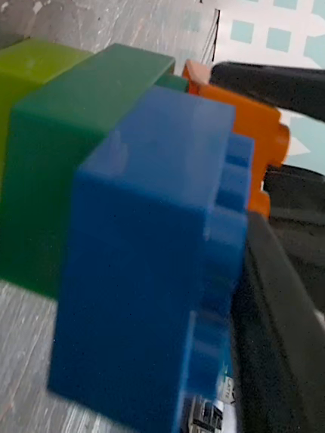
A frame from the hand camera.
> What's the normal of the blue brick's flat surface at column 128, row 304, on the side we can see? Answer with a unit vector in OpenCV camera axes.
(-0.21, 0.41, -0.89)
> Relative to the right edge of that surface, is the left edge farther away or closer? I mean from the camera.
farther away
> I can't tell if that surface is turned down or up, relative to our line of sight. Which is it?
down
